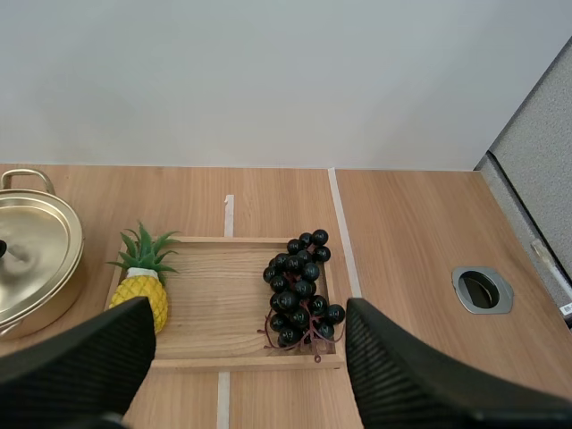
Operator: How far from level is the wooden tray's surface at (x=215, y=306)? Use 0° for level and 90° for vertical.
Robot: 1 degree
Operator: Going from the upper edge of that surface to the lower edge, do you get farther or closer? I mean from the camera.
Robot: closer
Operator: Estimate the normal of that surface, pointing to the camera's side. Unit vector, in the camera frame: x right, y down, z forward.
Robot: [0.09, -0.59, -0.80]
